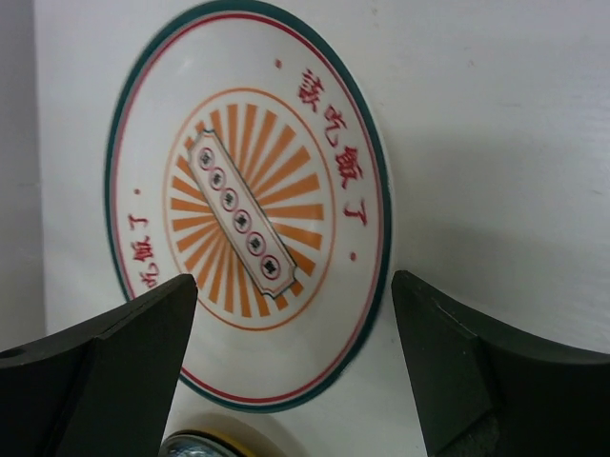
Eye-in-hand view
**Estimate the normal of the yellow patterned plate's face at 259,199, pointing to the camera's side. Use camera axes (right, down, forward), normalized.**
(-0.54, 0.10, -0.84)

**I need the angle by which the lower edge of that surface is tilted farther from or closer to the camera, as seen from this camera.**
Farther by 3 deg.

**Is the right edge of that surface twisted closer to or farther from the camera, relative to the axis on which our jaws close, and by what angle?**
Closer by 32 deg.

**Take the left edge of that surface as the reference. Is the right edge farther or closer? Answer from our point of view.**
Closer.

